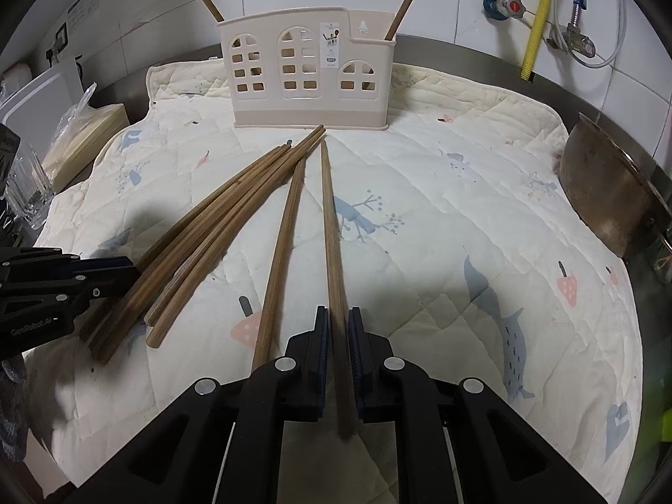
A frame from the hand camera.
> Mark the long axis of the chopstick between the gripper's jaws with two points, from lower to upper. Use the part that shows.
(347, 438) and (324, 138)
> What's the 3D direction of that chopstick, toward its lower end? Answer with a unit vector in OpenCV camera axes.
(0.07, 0.78, -0.63)
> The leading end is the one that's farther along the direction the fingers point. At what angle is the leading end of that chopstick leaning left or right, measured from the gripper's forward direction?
5° left
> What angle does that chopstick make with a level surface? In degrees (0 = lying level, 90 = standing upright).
0°
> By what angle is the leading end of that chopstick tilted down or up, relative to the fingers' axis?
36° up
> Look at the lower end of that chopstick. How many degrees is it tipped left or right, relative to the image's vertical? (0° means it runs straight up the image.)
5° right
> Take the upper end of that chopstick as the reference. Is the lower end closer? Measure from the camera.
Yep
